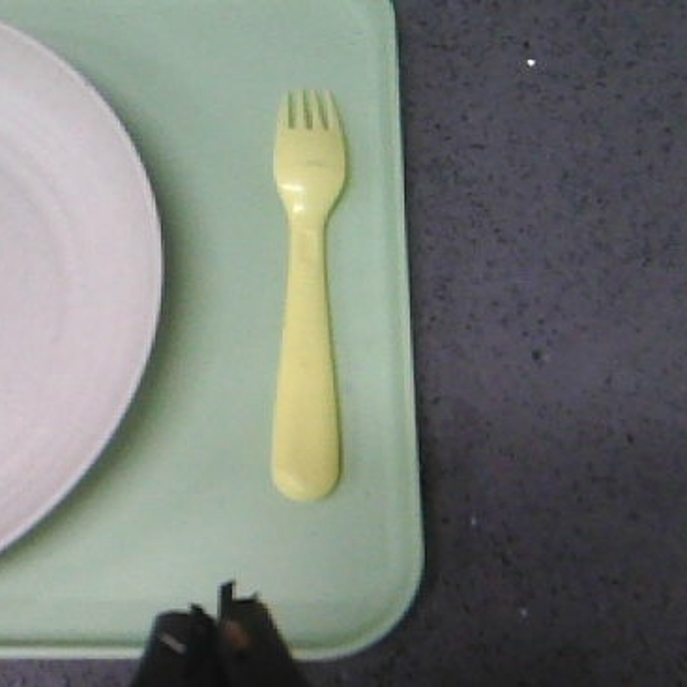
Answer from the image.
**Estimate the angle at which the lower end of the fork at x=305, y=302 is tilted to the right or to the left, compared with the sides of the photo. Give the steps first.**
Ends: lower x=307, y=500; upper x=305, y=91
Result: 0 deg

